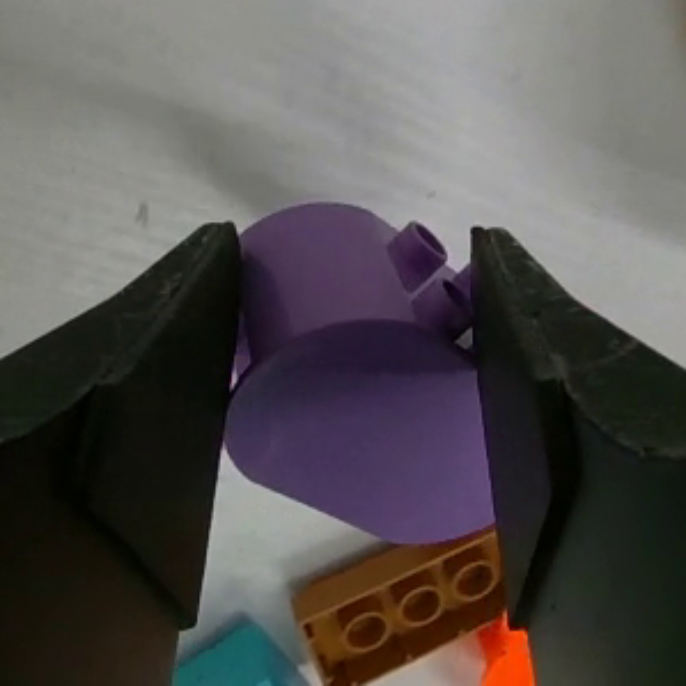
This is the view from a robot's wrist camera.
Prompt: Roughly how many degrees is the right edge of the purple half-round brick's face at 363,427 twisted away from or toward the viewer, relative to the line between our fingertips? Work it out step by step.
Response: Normal (right, down, forward): [0.12, 0.70, -0.70]
Line between the fingertips: [1.00, 0.00, -0.05]
Result: Away by 9°.

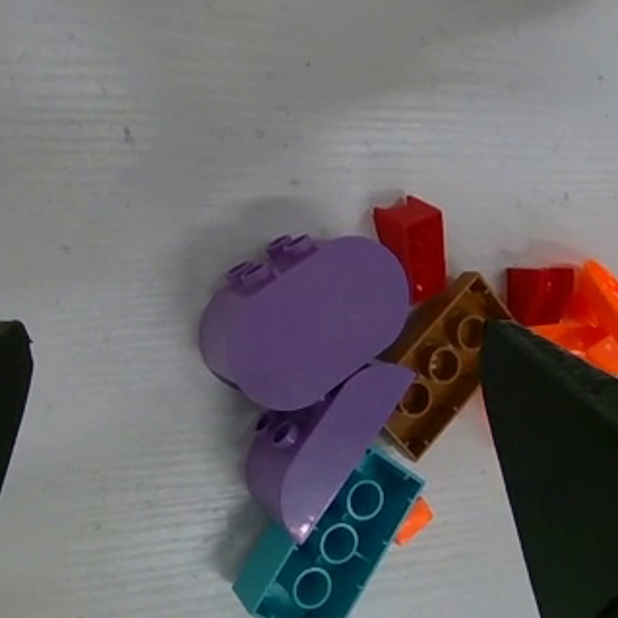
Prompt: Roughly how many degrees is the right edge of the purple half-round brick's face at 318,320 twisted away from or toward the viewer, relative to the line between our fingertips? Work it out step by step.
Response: Normal (right, down, forward): [0.40, 0.07, -0.91]
Line between the fingertips: [1.00, -0.01, 0.04]
Result: Away by 22°.

